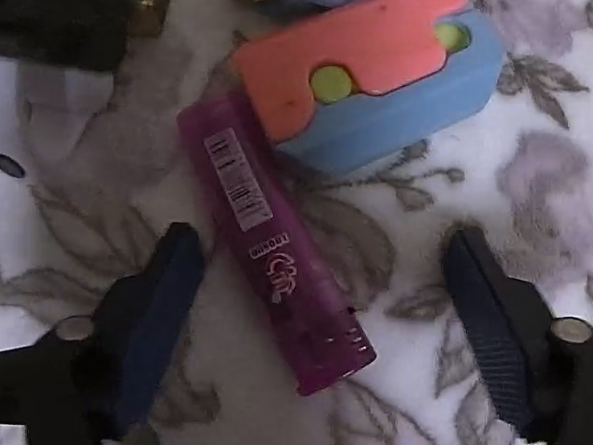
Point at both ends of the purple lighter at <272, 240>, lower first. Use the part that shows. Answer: <346, 377> and <204, 99>
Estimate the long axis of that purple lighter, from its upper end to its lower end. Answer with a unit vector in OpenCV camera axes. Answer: (0.45, 0.87, -0.21)
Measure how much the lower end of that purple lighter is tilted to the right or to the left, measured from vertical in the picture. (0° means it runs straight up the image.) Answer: Right by 27°
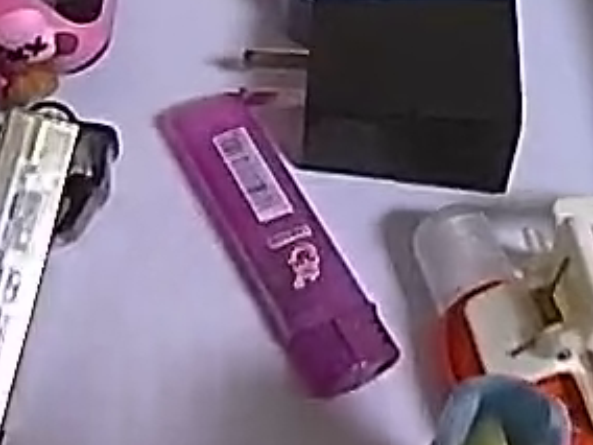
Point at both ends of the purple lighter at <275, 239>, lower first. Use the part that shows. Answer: <361, 385> and <187, 94>
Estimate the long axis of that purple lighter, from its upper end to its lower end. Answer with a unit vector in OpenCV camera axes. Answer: (0.47, 0.76, -0.46)
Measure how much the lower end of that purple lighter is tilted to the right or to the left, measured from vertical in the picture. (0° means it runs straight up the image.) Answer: Right by 31°
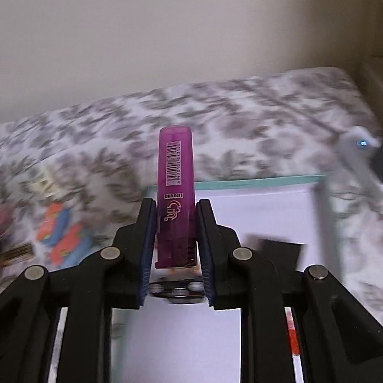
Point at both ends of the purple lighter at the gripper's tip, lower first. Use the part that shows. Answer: <175, 268> and <178, 126>
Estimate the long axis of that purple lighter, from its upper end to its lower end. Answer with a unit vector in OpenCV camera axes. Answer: (0.01, 0.93, -0.37)
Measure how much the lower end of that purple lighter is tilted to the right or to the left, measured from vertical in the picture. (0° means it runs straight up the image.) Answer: Left by 1°
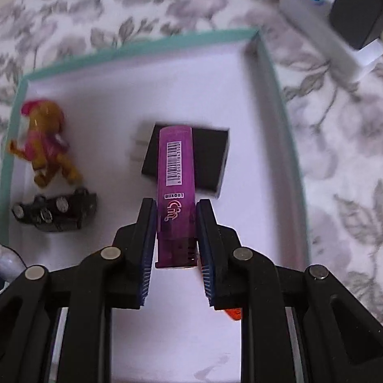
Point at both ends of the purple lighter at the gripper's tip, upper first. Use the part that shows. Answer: <173, 125> and <179, 267>
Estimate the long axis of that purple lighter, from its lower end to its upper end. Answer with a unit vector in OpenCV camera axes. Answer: (-0.07, -0.96, 0.28)
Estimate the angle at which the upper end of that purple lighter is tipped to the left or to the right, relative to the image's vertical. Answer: Left by 3°
